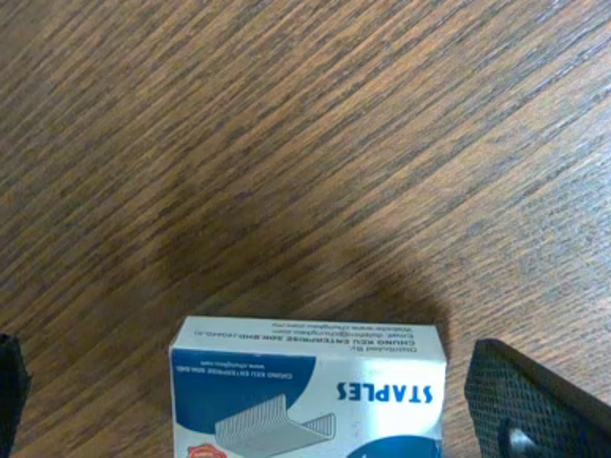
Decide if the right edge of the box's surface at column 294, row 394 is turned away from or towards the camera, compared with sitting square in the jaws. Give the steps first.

Normal (right, down, forward): (-0.06, 0.27, -0.96)
Line between the fingertips: (0.99, 0.00, 0.11)
Result: Towards

